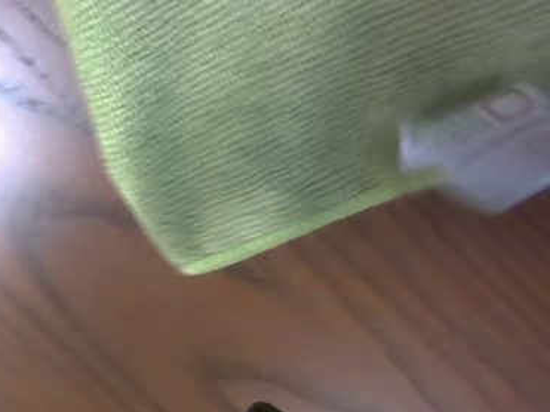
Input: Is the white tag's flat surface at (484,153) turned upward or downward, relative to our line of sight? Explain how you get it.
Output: Normal (right, down, forward): [0.07, 0.46, -0.88]
Result: Down.
